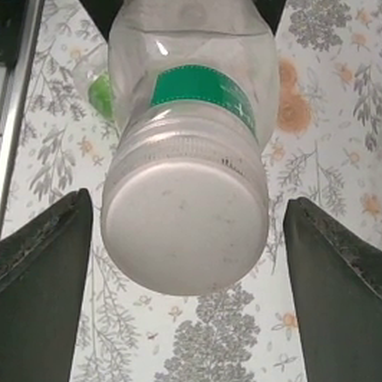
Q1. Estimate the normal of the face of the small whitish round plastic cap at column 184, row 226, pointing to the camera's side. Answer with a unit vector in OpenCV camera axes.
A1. (0.01, 0.47, -0.88)

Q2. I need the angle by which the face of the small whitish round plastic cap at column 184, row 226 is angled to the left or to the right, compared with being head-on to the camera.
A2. 0°

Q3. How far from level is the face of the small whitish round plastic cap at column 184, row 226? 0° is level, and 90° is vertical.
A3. 43°

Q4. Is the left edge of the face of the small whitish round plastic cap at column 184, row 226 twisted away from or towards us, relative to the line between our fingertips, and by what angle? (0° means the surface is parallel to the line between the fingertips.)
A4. 1° towards us

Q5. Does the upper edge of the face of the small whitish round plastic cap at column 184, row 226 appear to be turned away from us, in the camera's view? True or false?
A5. False

